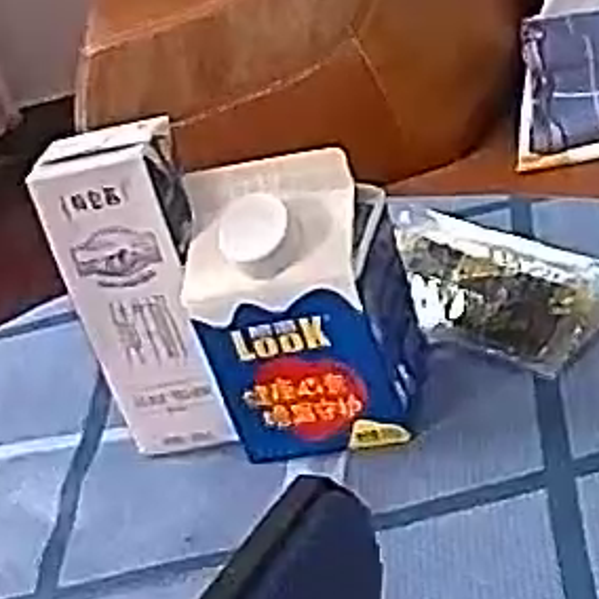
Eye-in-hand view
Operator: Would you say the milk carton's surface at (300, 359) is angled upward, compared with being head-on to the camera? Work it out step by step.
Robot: Normal (right, down, forward): [-0.19, 0.49, -0.85]
Result: nope
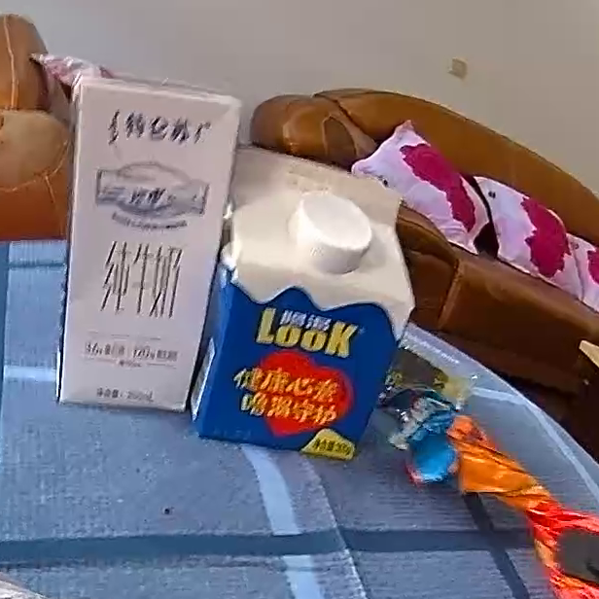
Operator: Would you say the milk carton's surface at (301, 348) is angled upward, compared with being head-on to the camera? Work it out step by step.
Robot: Normal (right, down, forward): [0.27, 0.38, -0.88]
Result: nope
